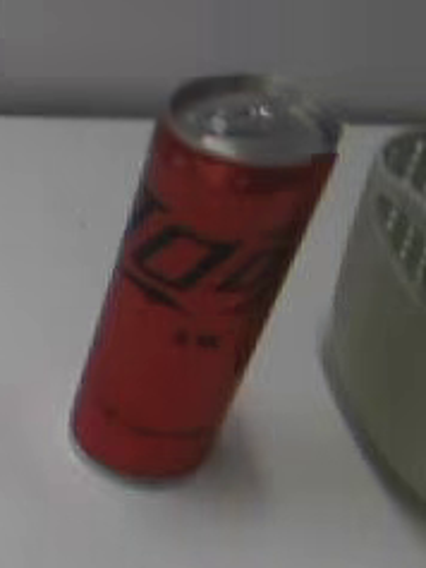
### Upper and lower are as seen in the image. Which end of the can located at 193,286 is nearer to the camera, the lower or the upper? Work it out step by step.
Ends: upper 269,77; lower 124,475
Axis, lower to upper (right, down, forward): (0.27, -0.90, -0.35)
Result: The upper end.

